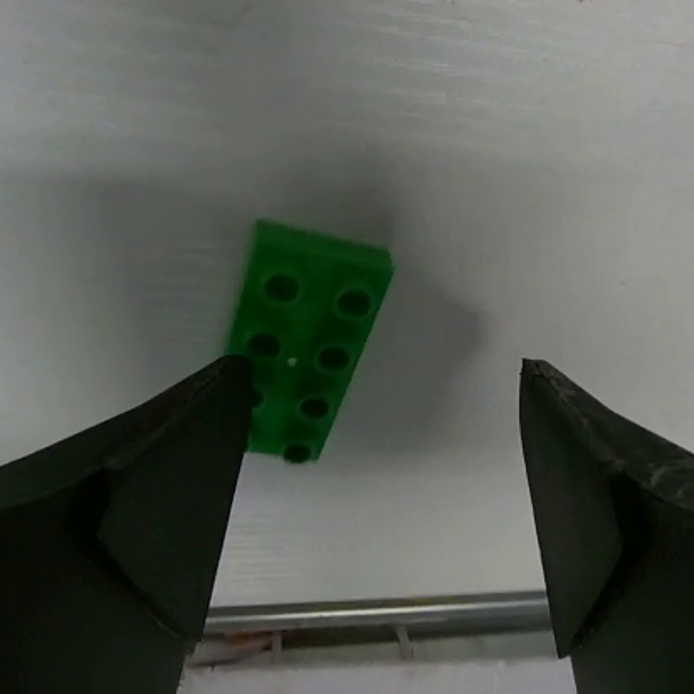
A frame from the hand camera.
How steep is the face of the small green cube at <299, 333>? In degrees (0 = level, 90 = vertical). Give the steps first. Normal (right, down, forward): x=0.06, y=0.59, z=-0.80
Up: x=0.08, y=0.62, z=-0.78
Result: 2°
